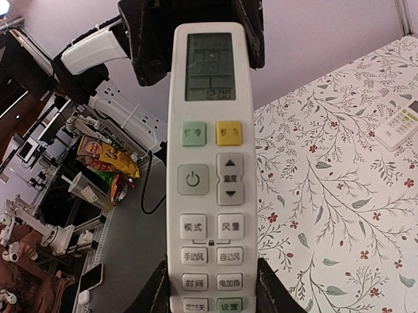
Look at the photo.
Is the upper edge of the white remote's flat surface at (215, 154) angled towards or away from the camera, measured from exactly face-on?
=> Away.
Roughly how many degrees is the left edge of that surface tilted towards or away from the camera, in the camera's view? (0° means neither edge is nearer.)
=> 0°.
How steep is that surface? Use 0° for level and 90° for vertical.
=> 49°.
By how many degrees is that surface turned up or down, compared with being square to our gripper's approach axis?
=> 35° up.
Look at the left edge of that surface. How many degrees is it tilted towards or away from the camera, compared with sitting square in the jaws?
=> 1° away.
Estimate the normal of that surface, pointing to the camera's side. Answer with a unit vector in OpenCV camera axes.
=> x=-0.03, y=-0.16, z=-0.99
